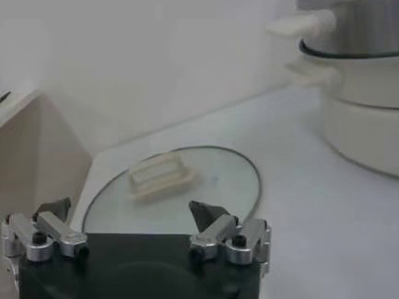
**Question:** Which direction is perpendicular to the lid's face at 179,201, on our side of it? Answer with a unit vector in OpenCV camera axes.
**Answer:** [-0.29, -0.83, -0.48]

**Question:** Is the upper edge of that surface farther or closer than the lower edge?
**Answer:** Farther.

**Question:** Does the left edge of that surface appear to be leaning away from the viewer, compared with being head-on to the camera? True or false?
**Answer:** True.

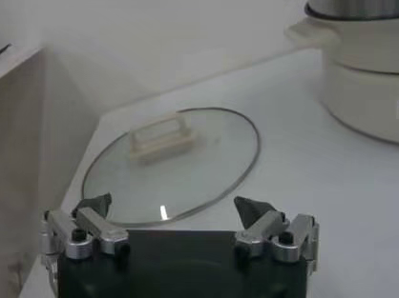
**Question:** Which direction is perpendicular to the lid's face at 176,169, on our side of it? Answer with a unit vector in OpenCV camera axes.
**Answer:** [-0.28, -0.79, -0.55]

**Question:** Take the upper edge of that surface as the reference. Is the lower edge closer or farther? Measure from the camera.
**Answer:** Closer.

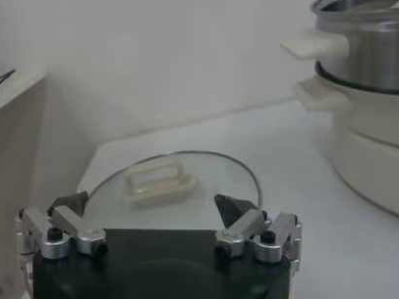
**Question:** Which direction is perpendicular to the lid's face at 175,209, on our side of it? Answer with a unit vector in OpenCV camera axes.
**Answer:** [-0.21, -0.85, -0.48]

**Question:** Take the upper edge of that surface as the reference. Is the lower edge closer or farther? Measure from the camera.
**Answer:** Closer.

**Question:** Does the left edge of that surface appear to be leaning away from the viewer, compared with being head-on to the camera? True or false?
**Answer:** True.

